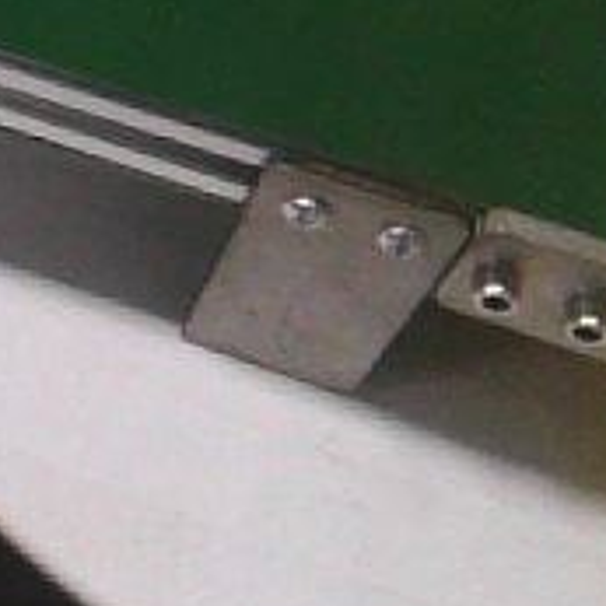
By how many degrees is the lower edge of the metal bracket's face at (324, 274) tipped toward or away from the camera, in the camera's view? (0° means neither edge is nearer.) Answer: 57 degrees away from the camera
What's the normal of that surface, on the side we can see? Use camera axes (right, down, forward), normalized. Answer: [-0.15, 0.84, -0.52]
